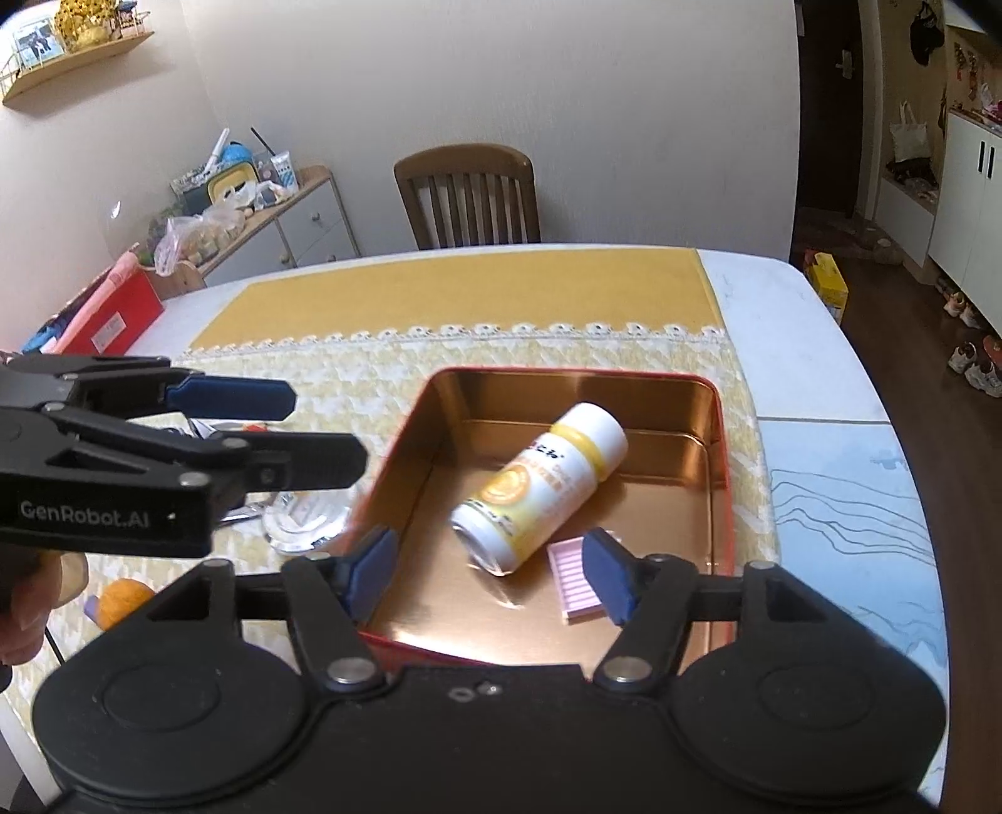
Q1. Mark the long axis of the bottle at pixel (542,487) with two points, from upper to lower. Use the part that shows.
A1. (612,416) and (471,557)

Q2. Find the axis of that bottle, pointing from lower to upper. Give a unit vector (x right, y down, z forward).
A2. (0.68, -0.58, 0.44)

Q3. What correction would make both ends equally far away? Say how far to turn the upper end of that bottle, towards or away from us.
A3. Turn it 24 degrees towards us

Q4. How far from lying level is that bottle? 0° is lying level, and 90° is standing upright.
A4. 0 degrees

